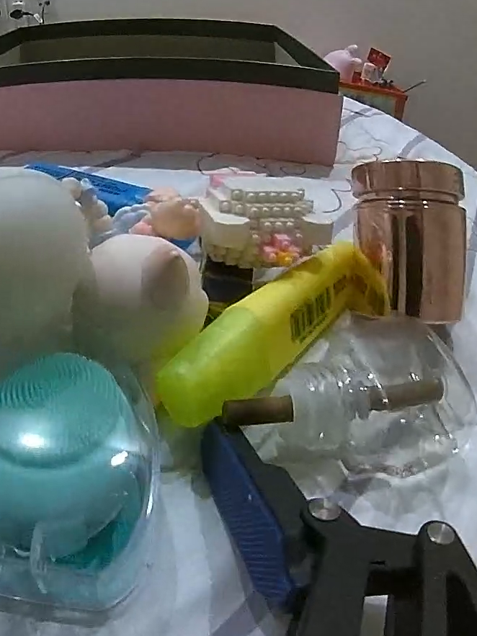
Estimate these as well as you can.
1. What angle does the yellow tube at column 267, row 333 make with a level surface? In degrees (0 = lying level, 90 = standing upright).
1 degree.
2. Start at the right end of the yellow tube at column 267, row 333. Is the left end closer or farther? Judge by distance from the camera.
Closer.
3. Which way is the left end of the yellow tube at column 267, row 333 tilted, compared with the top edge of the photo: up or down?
Down.
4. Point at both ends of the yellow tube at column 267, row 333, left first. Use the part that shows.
column 164, row 407 and column 365, row 254
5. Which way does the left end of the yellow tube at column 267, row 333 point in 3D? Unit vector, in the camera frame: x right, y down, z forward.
[-0.66, 0.43, -0.61]
